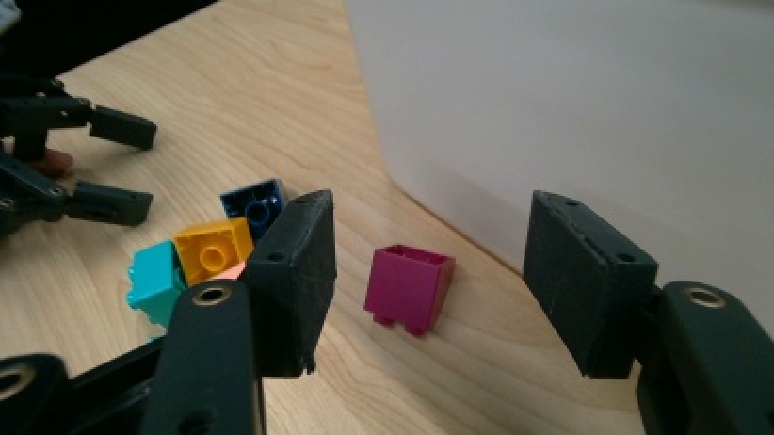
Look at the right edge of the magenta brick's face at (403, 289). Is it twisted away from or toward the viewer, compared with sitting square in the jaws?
Toward the viewer

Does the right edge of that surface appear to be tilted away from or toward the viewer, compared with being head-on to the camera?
Toward the viewer

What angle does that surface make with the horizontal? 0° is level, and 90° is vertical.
43 degrees

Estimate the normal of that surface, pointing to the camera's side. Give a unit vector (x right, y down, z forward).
[-0.36, 0.05, -0.93]

